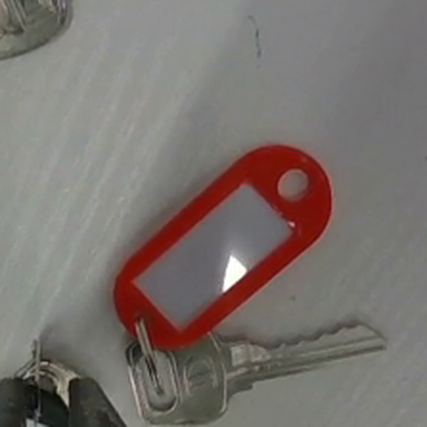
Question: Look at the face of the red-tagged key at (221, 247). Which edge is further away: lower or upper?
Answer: Lower

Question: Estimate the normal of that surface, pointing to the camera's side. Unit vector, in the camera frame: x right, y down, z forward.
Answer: x=0.10, y=0.17, z=-0.98

